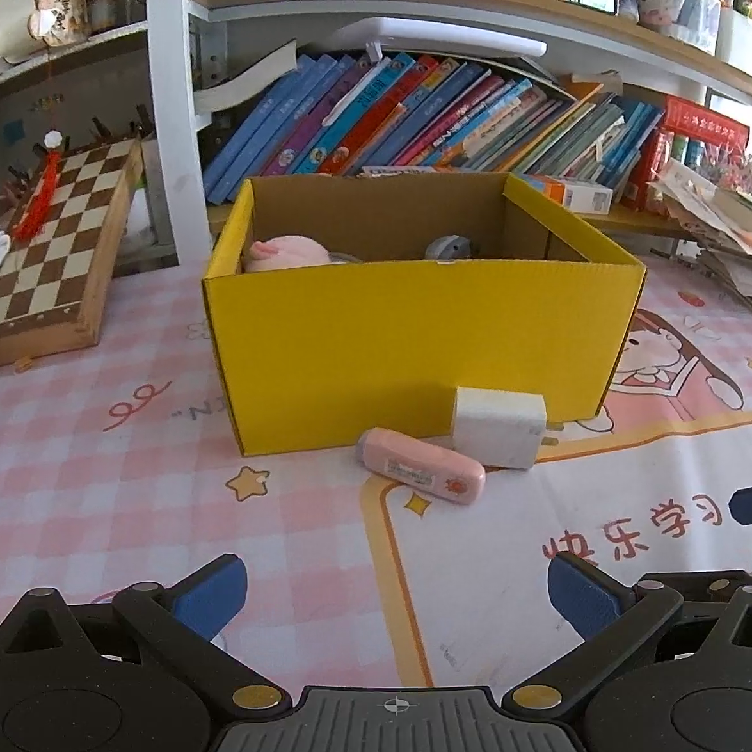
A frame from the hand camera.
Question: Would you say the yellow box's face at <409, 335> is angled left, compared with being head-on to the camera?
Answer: no

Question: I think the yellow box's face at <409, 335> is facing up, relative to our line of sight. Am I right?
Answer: no

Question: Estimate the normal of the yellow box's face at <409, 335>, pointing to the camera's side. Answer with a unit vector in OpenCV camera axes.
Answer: [0.15, 0.60, -0.78]

